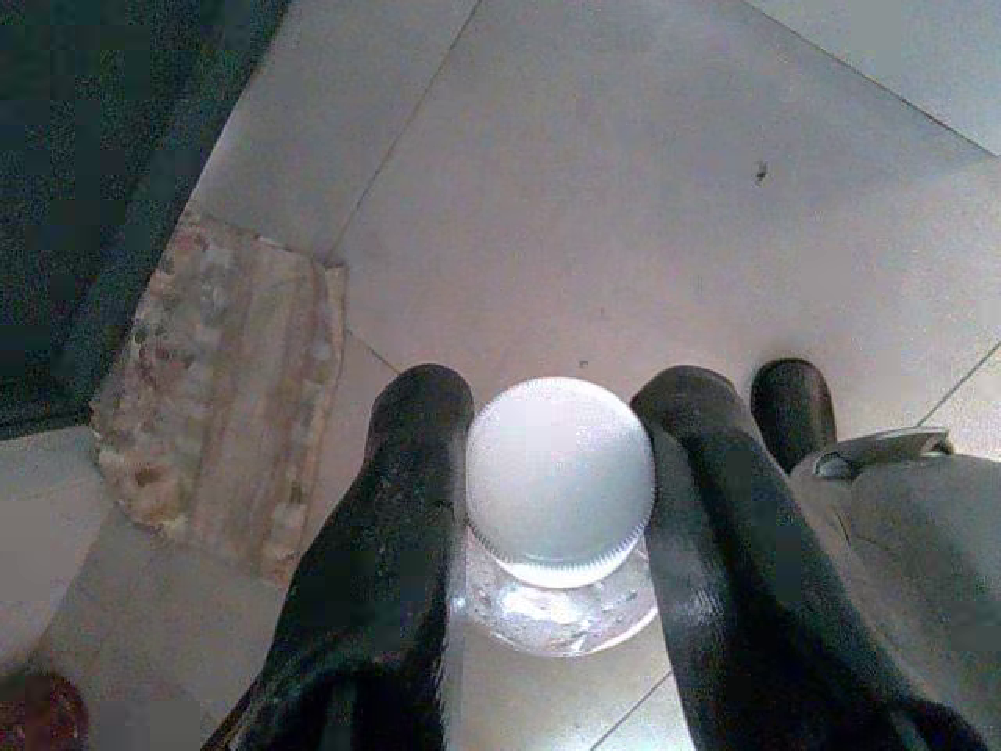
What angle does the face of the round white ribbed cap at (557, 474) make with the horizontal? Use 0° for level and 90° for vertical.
25°.
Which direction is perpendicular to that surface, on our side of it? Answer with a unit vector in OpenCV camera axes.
(-0.05, -0.24, -0.97)
